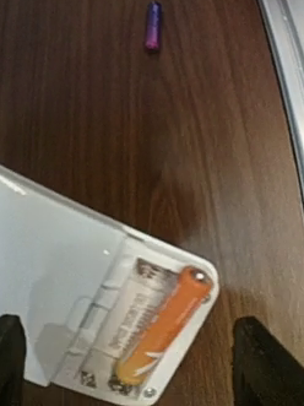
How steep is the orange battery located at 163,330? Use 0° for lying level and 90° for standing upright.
14°

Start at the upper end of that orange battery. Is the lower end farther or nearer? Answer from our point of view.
farther

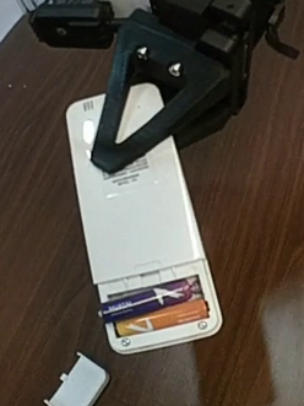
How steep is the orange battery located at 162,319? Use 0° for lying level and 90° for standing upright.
4°

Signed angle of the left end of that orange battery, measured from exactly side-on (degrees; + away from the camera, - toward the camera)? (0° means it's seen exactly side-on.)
9

